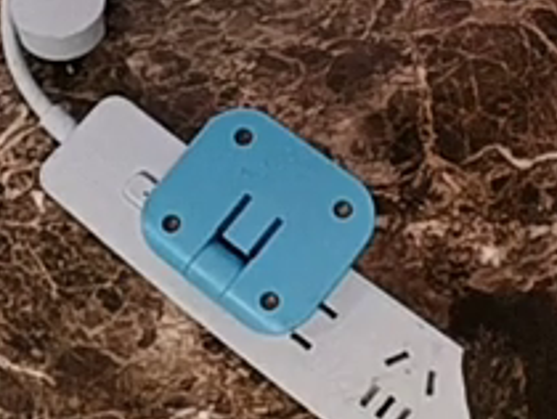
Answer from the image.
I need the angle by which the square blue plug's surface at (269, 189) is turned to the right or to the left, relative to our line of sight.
3° left

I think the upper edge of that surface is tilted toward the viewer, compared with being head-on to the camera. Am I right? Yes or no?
no

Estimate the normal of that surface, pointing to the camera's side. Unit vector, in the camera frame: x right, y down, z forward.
x=-0.04, y=-0.18, z=-0.98

